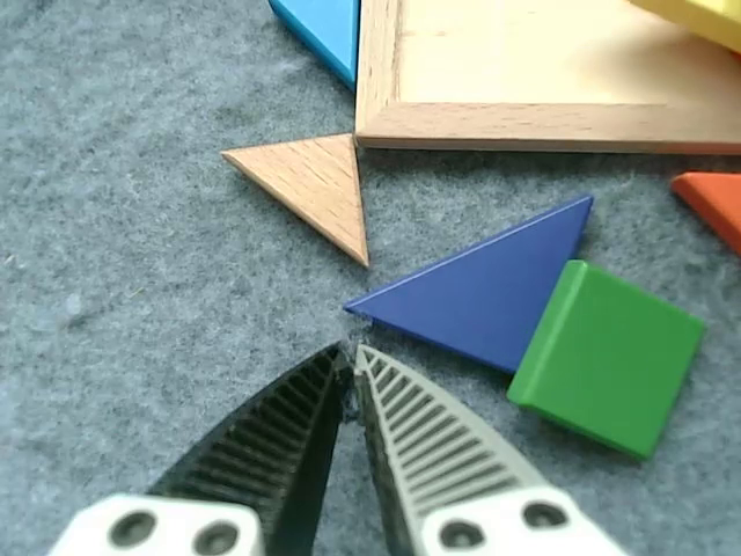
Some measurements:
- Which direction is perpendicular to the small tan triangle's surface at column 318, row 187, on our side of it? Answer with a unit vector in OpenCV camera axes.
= x=-0.03, y=-0.06, z=-1.00
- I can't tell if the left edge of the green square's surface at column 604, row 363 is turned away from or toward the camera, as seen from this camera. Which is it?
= Toward the camera.
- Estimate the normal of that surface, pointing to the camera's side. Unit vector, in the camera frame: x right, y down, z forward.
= x=0.14, y=0.01, z=-0.99
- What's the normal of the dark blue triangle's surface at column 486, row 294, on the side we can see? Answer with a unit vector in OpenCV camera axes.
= x=-0.08, y=-0.08, z=-0.99
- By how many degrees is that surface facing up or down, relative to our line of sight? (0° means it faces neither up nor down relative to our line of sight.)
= 3° up.
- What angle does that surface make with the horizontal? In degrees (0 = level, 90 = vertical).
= 1°.
